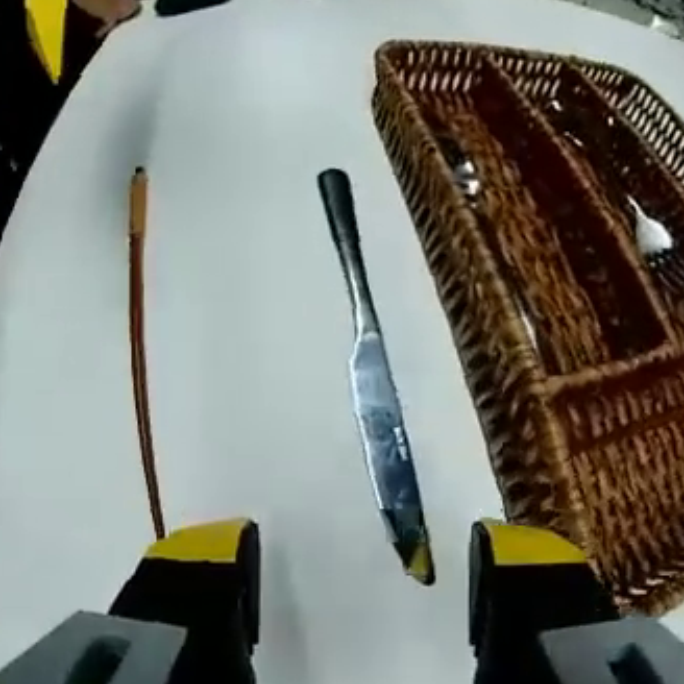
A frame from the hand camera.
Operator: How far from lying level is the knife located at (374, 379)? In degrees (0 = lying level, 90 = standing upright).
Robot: 0°
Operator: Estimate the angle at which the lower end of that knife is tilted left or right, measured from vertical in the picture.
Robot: 11° right
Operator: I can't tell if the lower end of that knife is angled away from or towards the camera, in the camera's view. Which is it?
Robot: towards the camera
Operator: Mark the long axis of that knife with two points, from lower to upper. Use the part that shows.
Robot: (414, 587) and (333, 168)
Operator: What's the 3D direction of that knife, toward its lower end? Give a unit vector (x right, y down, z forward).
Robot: (0.15, 0.89, -0.44)
